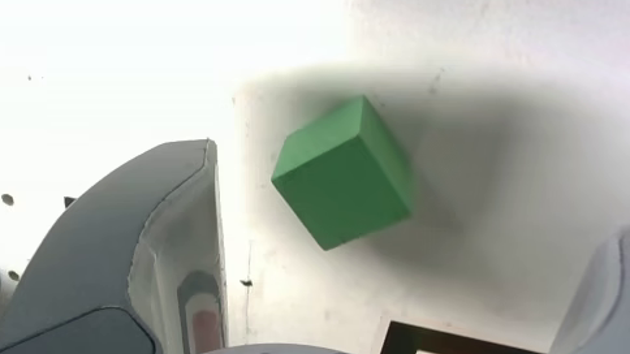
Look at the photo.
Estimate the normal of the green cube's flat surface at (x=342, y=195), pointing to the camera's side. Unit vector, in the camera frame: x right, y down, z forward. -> x=-0.10, y=0.49, z=-0.87
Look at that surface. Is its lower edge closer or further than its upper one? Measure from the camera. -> further
